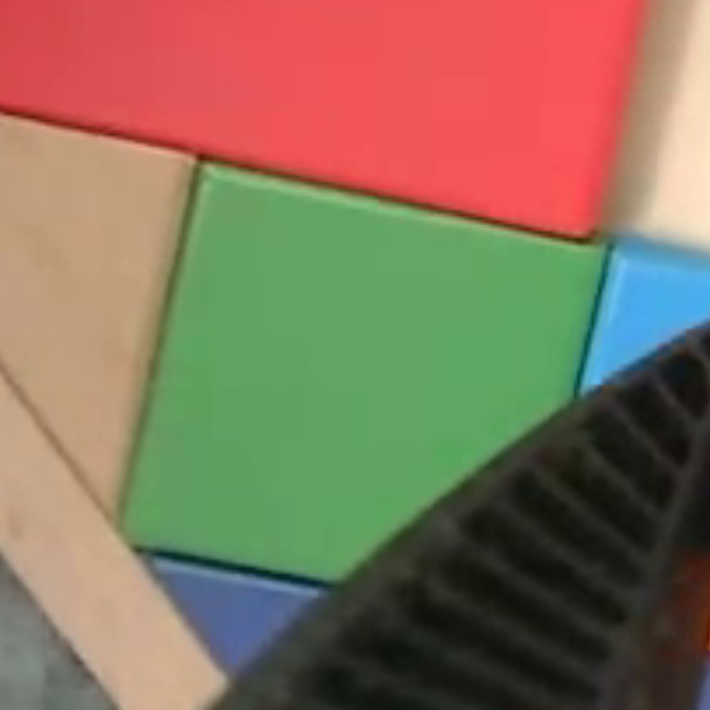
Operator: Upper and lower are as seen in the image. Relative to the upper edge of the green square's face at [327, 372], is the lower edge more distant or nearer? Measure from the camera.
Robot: more distant
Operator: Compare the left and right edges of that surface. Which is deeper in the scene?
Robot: the left edge
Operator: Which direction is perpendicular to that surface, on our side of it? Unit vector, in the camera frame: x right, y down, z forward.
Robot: (-0.21, 0.26, -0.94)
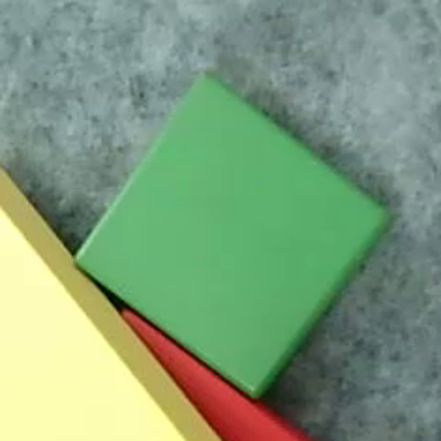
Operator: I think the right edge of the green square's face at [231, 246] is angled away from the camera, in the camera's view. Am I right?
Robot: no
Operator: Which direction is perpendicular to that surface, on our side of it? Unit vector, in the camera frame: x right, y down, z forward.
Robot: (-0.22, -0.14, -0.97)
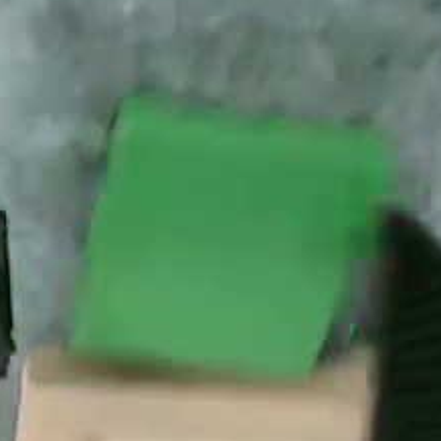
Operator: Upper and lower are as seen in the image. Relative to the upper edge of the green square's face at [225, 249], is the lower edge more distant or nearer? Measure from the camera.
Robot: more distant
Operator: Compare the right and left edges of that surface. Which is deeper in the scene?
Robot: the right edge
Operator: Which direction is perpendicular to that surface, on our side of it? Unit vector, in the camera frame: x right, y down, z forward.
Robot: (0.14, 0.46, -0.87)
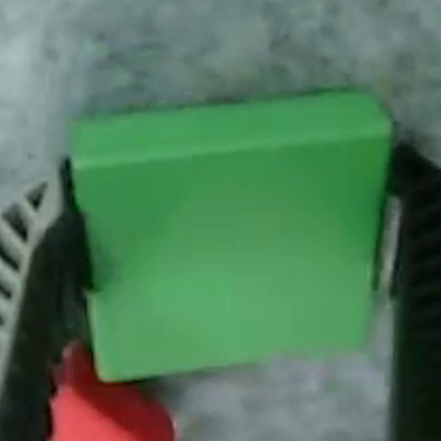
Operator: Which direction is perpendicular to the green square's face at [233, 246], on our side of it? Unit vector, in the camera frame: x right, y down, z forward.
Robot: (0.03, 0.70, -0.72)
